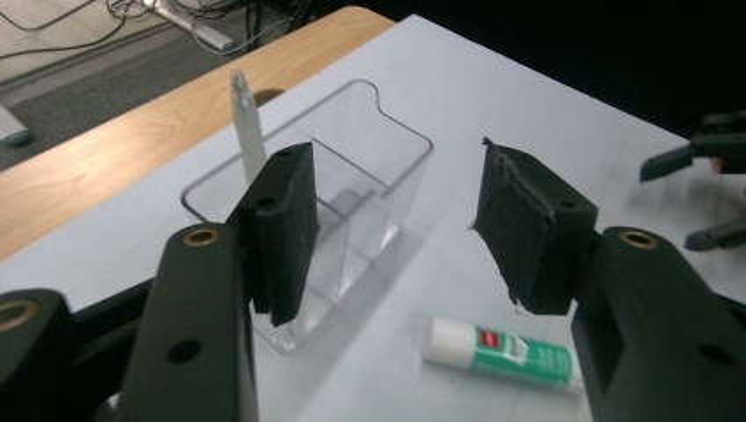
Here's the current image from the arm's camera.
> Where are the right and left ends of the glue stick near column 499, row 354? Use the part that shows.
column 584, row 373 and column 424, row 336
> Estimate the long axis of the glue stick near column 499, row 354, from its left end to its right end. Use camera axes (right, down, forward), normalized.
(0.98, 0.22, -0.04)
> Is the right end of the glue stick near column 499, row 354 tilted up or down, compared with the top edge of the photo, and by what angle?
down by 13 degrees
